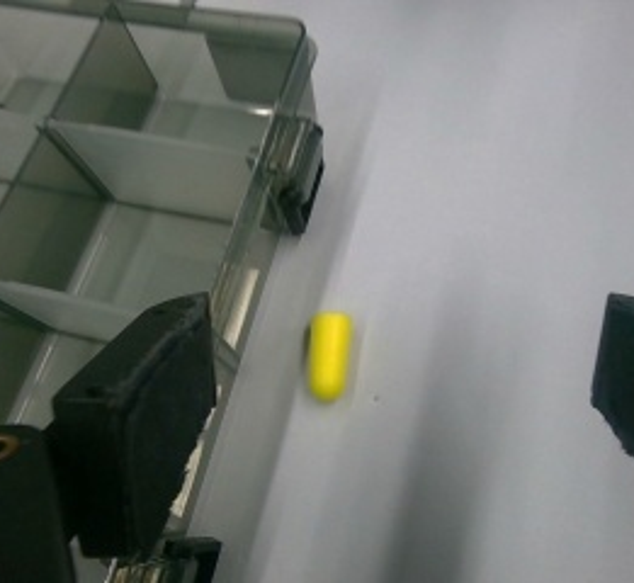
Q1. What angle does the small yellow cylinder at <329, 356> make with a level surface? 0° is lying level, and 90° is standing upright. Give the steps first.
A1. Ends: upper <333, 312>; lower <325, 401>
Axis, lower to upper (right, down, forward): [0.09, -0.97, 0.22]
Up: [-0.11, -0.36, -0.93]
Result: 8°

